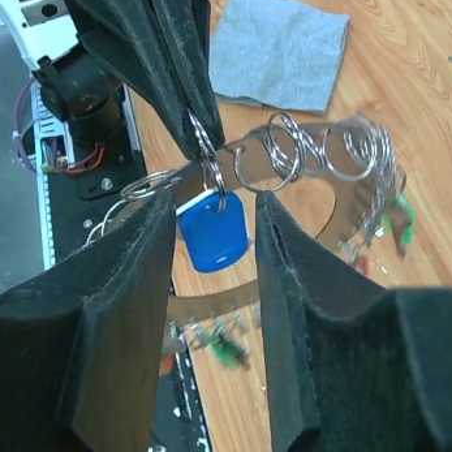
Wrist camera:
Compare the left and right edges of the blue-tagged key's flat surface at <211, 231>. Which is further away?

Right

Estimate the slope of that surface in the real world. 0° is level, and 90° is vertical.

66°

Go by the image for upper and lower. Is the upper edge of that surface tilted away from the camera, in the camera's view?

No

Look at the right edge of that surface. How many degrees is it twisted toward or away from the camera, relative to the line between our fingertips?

15° away

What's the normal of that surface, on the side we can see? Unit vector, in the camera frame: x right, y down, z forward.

[0.24, 0.60, -0.76]

